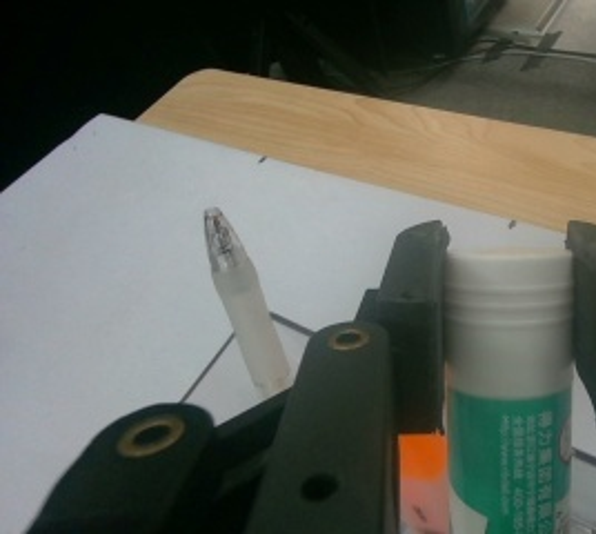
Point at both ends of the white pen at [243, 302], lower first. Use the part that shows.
[277, 393] and [209, 208]
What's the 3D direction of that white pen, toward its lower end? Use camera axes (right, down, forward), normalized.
[0.24, 0.88, 0.42]
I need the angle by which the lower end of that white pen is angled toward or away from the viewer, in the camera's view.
28 degrees away from the viewer
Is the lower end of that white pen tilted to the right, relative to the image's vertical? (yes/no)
yes
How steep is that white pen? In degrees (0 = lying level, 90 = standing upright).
62 degrees
